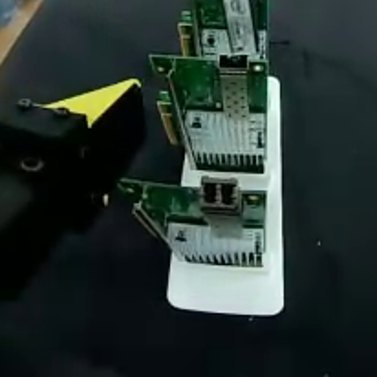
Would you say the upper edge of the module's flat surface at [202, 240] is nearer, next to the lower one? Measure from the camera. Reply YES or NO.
YES

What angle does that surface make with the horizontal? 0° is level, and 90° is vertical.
86°.

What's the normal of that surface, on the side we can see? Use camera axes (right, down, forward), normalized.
[-0.10, 0.89, -0.45]

